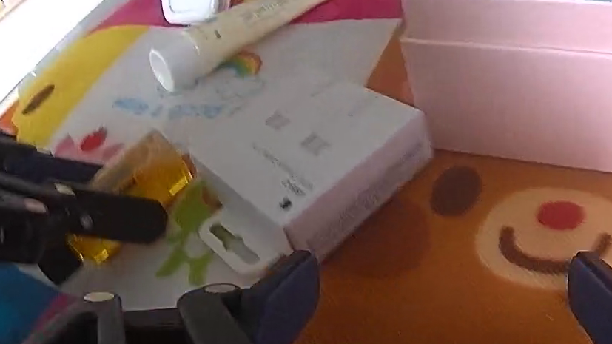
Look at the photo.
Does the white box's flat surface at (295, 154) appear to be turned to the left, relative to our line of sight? Yes
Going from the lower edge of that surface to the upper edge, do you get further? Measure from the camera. Yes
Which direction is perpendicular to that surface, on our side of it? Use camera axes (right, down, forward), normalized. [-0.29, -0.69, -0.67]
